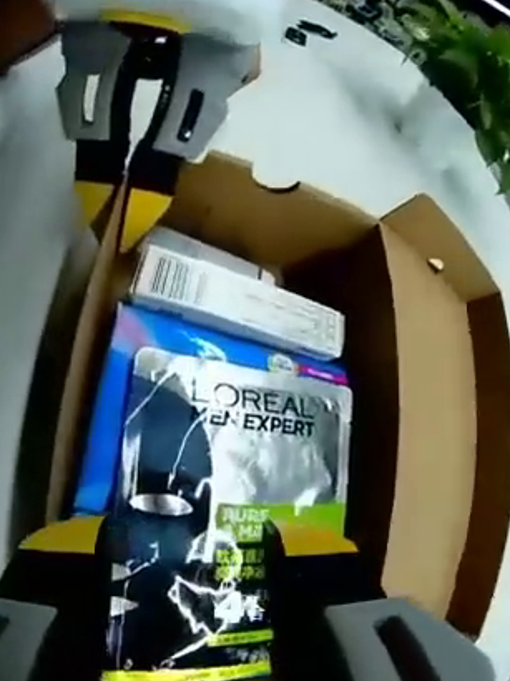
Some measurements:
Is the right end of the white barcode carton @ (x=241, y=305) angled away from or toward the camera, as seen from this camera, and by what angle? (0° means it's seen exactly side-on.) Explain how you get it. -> Ends: right (x=344, y=343); left (x=136, y=273)
Axis, left to right (right, down, forward): x=0.89, y=0.28, z=0.36
Result: Away from the camera by 19 degrees.
